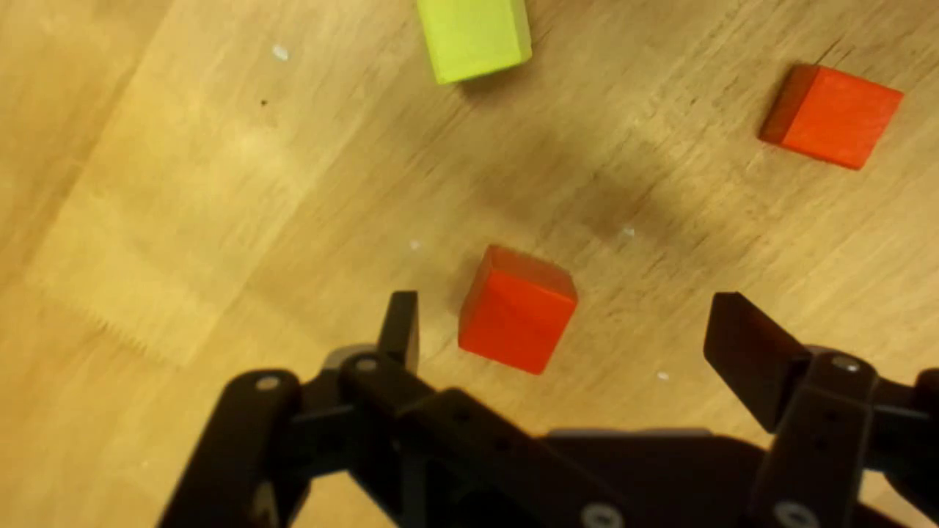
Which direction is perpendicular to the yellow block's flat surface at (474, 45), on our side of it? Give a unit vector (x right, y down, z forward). [-0.05, 0.40, -0.92]
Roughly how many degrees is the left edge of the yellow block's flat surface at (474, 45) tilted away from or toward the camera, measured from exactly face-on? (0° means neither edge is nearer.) away by 2 degrees
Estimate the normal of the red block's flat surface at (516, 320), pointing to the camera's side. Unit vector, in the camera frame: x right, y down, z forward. [-0.03, 0.35, -0.94]
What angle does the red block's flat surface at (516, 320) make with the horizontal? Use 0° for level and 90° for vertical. 1 degree
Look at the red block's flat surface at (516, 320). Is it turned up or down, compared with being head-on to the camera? down
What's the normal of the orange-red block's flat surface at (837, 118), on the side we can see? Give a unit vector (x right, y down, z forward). [-0.05, 0.35, -0.93]
